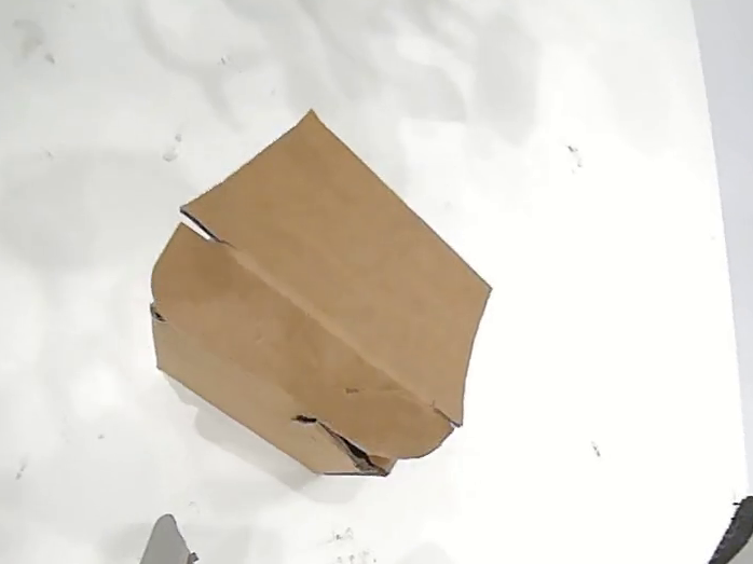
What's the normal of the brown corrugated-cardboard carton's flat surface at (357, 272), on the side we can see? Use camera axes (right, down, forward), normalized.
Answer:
x=0.44, y=-0.41, z=-0.80
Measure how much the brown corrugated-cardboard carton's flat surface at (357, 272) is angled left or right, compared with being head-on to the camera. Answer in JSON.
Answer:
{"direction": "right", "degrees": 27}
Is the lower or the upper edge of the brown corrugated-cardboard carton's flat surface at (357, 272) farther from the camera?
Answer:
upper
